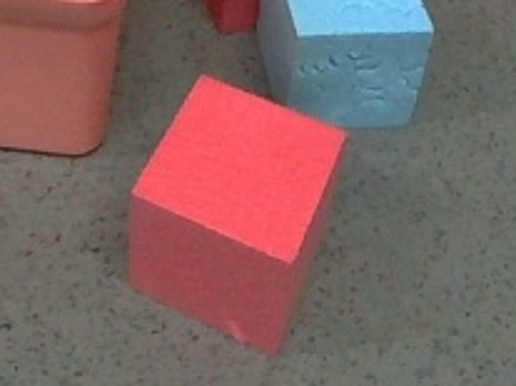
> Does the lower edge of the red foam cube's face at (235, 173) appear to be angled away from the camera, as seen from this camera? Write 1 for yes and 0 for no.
0
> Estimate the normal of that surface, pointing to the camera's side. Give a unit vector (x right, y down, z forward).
[0.09, -0.59, -0.80]
